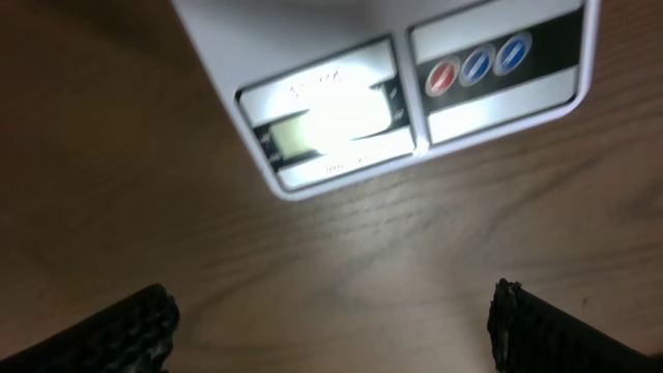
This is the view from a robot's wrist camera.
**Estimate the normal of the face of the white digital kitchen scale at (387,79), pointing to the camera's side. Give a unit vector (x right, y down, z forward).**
(0.05, 0.56, -0.83)

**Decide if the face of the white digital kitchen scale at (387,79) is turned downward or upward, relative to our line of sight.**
Downward

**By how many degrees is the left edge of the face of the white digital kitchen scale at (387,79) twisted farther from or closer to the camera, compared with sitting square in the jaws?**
4° closer to the camera

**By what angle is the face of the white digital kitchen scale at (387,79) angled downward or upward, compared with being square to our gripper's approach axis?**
8° downward

